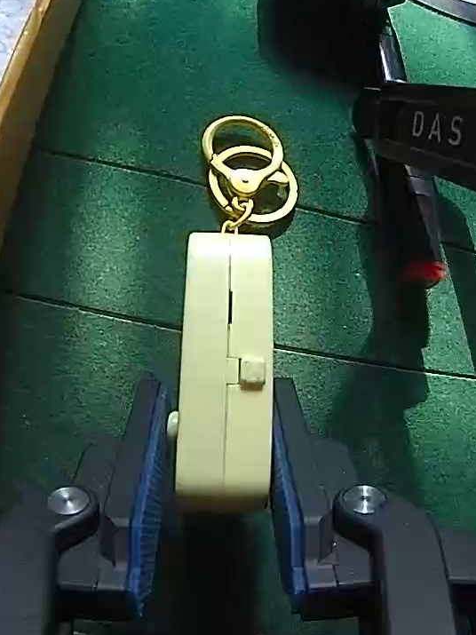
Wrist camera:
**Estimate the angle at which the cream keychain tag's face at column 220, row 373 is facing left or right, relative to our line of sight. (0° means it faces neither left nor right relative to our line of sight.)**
Right by 8 deg

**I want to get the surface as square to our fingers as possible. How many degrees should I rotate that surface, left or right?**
Turn it left by 8 deg

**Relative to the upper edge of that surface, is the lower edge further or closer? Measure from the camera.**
Closer

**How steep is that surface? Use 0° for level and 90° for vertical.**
6 deg

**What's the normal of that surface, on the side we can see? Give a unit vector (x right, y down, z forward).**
(0.16, -0.36, -0.92)

